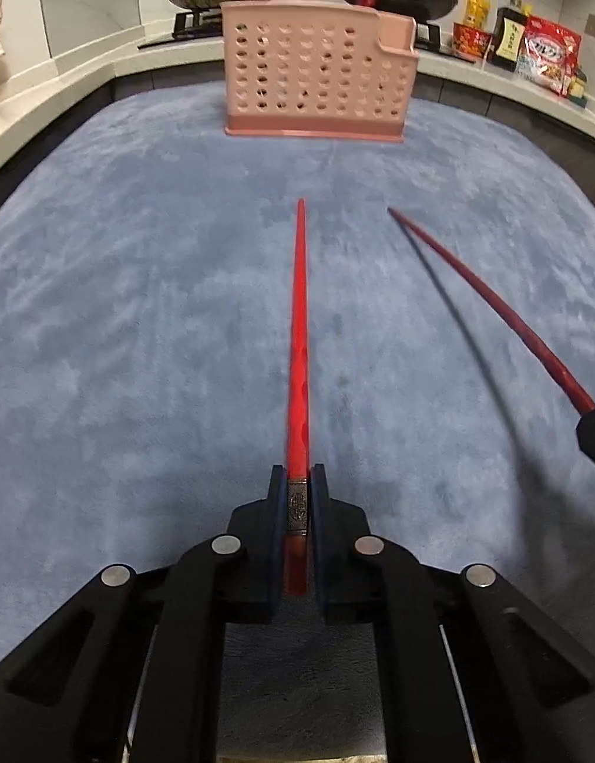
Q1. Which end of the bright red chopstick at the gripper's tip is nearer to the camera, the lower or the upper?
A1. lower

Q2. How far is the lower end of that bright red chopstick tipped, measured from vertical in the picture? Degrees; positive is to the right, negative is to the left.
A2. 0

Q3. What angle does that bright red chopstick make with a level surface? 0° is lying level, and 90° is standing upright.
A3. 6 deg

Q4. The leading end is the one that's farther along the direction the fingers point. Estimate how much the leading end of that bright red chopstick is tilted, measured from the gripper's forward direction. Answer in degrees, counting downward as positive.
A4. -40

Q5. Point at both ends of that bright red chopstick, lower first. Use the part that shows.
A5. <297, 594> and <300, 199>

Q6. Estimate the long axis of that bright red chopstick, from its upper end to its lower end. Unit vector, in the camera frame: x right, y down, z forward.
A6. x=-0.01, y=0.82, z=-0.57

